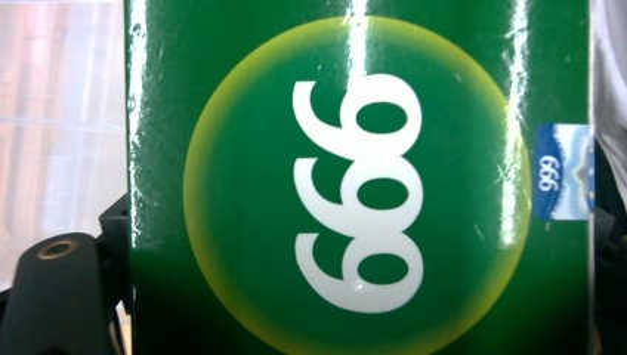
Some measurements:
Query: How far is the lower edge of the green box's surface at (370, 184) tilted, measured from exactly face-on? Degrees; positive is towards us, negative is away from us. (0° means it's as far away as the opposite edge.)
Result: -3
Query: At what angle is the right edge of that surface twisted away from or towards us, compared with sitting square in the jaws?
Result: 3 degrees towards
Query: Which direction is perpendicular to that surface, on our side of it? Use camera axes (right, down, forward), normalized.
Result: x=-0.05, y=0.04, z=-1.00
